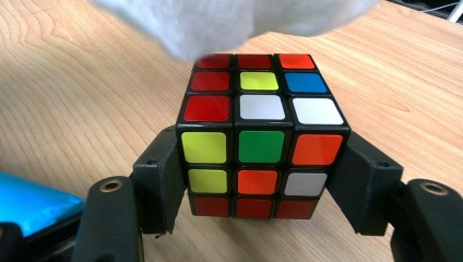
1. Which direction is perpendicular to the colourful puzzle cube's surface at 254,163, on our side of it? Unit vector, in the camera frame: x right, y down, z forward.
(-0.01, 0.60, -0.80)
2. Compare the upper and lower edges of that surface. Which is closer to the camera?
upper
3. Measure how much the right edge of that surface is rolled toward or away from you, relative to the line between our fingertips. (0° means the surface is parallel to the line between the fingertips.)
toward by 1°
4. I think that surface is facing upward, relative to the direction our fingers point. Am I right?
no
